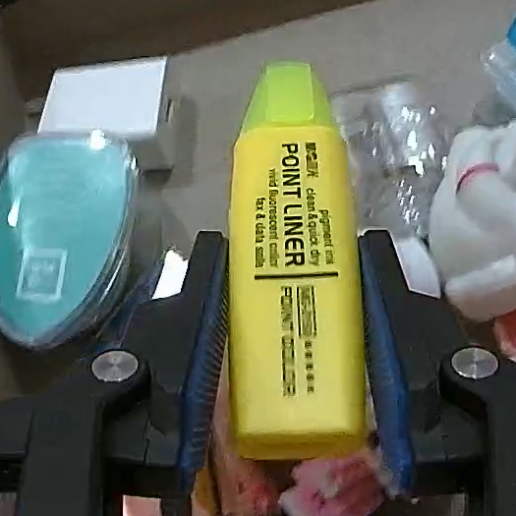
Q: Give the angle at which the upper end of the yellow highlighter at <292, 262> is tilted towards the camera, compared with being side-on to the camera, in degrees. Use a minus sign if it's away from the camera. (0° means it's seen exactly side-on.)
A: -26
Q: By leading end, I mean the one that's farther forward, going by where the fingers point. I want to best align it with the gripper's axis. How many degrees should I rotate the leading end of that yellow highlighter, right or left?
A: 0°
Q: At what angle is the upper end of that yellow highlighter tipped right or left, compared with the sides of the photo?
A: 1° left
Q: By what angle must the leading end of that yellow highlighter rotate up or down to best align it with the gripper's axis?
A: Turn it 35° down
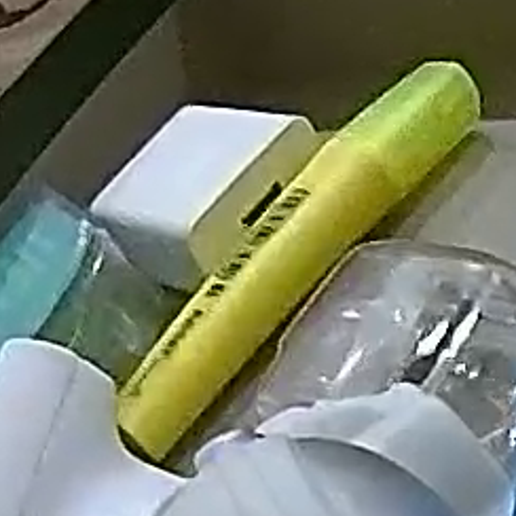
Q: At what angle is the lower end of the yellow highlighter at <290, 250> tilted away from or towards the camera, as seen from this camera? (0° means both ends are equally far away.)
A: 13° towards
